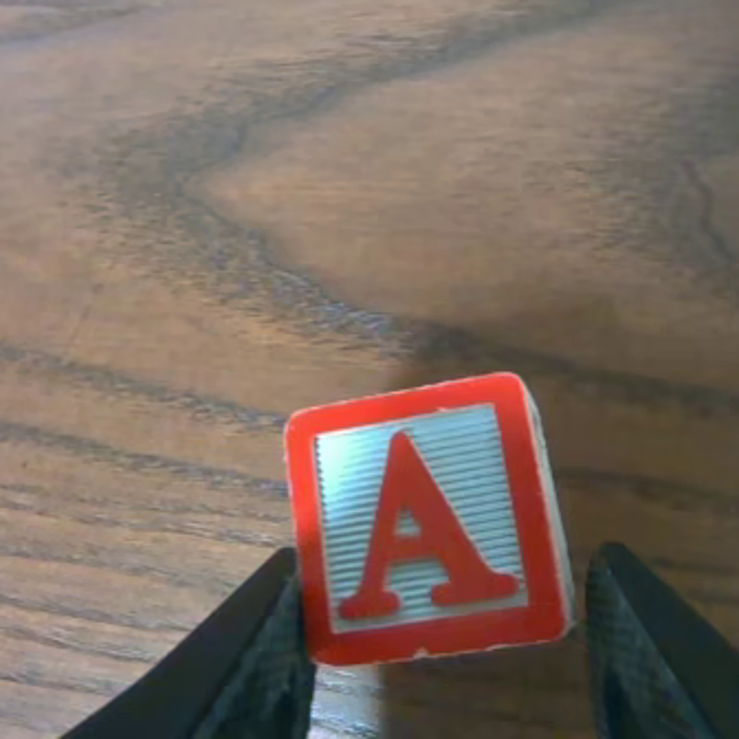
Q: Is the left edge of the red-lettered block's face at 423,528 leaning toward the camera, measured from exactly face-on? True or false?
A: false
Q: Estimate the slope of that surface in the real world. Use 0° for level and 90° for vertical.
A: 2 deg
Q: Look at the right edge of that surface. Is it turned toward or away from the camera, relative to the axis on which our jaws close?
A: toward
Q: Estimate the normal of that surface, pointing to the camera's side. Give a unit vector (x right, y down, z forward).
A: (-0.25, -0.17, -0.95)
